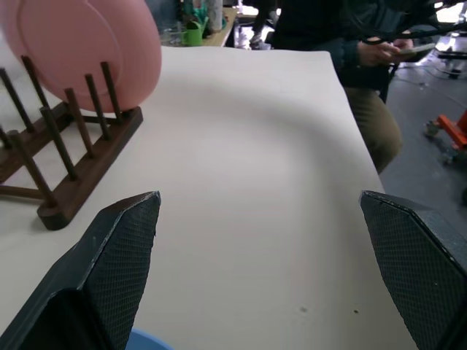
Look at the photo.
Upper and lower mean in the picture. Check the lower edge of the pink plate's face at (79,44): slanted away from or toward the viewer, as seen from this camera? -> away from the viewer
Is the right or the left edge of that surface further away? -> the left edge
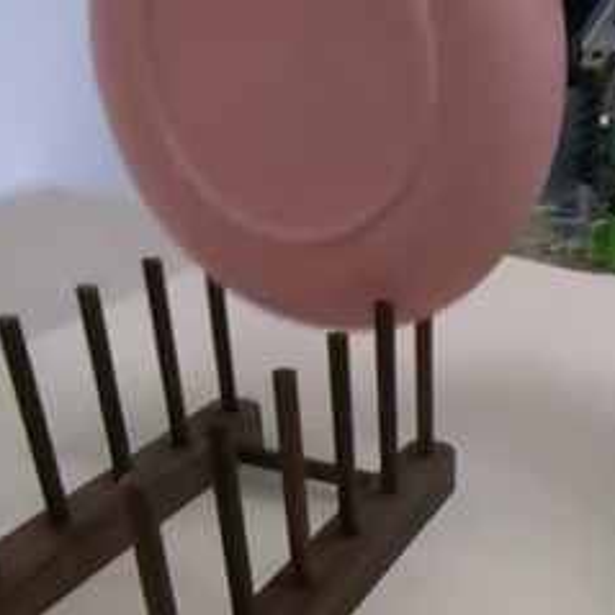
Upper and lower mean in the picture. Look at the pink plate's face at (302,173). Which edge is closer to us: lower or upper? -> the upper edge
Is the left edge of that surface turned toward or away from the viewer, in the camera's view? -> away from the viewer
